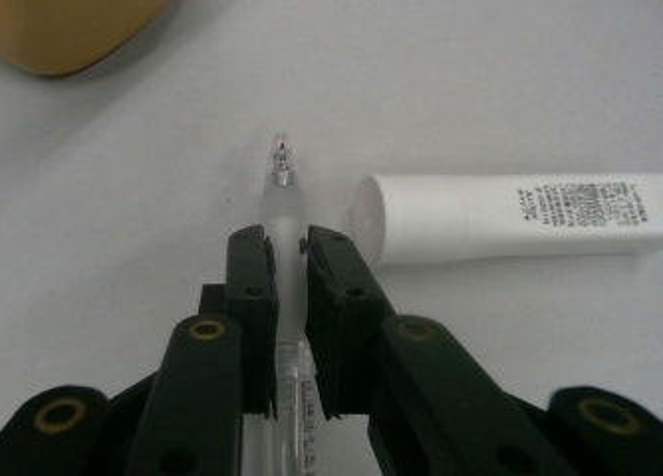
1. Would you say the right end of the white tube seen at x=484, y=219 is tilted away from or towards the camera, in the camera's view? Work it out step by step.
Ends: right x=662, y=213; left x=354, y=223
Axis, left to right (right, down, forward): (0.96, -0.03, 0.28)
Result: Away from the camera
